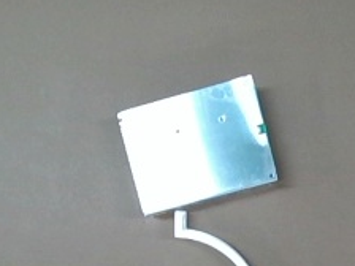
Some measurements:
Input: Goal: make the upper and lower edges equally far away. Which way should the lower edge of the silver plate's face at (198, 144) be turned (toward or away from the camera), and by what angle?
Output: Turn it 6 deg away from the camera.
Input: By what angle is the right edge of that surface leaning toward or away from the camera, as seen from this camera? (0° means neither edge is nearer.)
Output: 7 deg toward.
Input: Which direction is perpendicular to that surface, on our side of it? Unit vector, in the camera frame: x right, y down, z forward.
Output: (-0.16, -0.12, -0.98)
